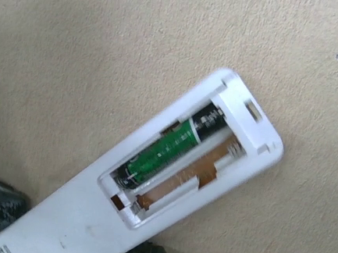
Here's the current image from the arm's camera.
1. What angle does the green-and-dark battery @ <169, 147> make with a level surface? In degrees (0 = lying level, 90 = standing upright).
1 degree
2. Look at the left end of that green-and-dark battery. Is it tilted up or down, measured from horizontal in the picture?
down
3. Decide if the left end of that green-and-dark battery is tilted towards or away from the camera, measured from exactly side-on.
away
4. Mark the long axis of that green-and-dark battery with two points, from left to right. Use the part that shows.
<118, 183> and <222, 110>
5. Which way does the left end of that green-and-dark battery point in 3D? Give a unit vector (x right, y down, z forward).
x=-0.79, y=0.57, z=0.21
